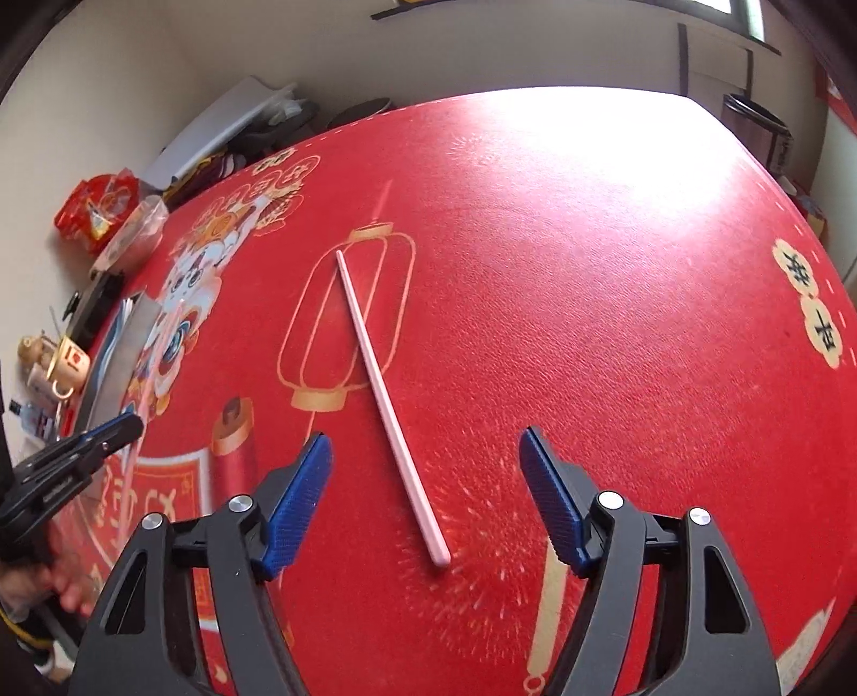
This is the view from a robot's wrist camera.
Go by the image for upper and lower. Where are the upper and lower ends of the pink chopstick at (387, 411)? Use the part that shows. (337, 250) and (444, 567)
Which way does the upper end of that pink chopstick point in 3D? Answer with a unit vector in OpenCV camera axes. [-0.35, -0.74, 0.57]
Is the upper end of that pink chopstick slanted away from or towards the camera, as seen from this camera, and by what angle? 37 degrees away
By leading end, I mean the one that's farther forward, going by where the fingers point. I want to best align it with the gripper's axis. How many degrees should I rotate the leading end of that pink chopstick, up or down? Turn it 38 degrees down
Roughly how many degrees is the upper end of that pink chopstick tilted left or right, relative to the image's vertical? 19 degrees left
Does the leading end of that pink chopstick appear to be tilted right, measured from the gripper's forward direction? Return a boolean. False
